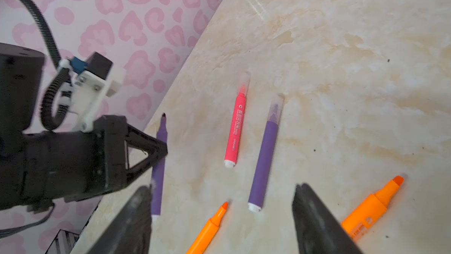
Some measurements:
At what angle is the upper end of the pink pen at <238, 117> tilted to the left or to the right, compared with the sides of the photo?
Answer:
10° right
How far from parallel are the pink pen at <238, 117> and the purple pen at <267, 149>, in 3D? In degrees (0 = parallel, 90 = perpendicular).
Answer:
9°
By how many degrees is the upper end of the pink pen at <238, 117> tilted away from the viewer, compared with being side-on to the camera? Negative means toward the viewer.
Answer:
29
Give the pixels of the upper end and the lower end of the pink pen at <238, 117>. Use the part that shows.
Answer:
<246, 71> and <229, 167>
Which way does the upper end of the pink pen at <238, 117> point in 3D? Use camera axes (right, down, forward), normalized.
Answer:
[0.20, -0.88, 0.44]
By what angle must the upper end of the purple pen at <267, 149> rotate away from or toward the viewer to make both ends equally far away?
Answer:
turn it 18° toward the viewer
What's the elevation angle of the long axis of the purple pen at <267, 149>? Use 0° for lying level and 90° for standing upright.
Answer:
1°
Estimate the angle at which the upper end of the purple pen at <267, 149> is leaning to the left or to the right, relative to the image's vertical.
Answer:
12° right
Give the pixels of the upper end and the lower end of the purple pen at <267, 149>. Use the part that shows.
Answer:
<279, 93> and <254, 211>
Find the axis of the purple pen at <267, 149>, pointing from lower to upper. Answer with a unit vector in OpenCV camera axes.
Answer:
[0.31, -0.89, 0.33]
